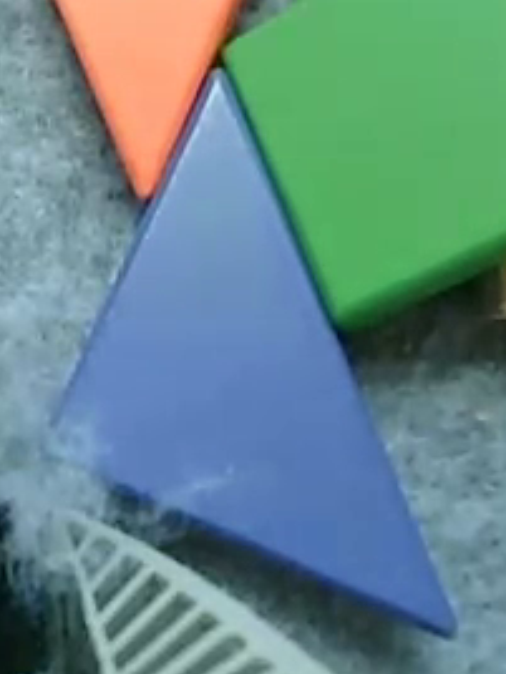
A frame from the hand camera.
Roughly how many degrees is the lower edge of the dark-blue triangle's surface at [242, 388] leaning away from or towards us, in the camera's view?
towards us by 4 deg
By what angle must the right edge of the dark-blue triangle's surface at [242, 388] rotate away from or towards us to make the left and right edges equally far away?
turn it towards us by 6 deg
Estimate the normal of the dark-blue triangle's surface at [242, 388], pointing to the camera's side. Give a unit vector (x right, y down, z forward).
[0.11, -0.12, -0.99]
